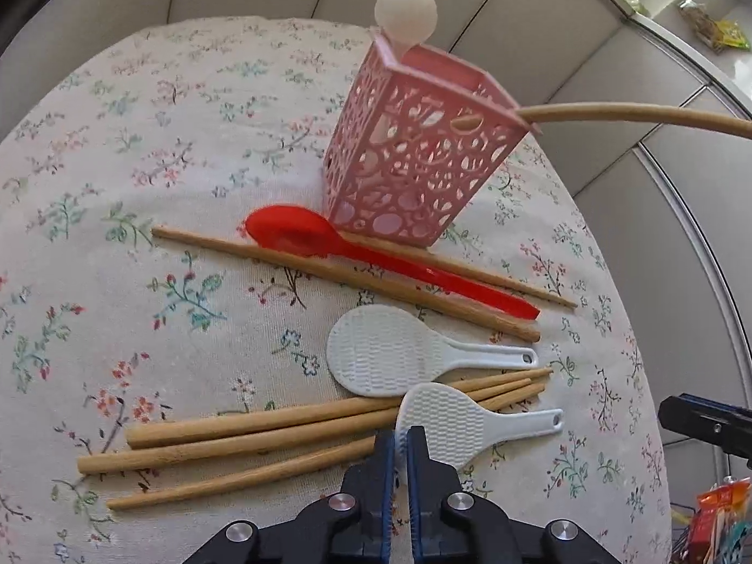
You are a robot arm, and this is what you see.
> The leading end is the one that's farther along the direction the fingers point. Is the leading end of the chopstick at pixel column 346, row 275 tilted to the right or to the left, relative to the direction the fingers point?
To the right
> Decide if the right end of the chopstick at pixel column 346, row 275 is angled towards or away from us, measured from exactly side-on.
Away from us
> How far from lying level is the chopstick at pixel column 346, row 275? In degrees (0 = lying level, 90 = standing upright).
0°
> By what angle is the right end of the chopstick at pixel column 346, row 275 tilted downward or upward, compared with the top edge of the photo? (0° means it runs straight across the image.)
15° downward
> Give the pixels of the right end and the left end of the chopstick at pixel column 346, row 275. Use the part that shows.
column 540, row 336 and column 151, row 230
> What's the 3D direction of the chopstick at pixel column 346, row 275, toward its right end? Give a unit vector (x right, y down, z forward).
[0.93, 0.27, 0.24]
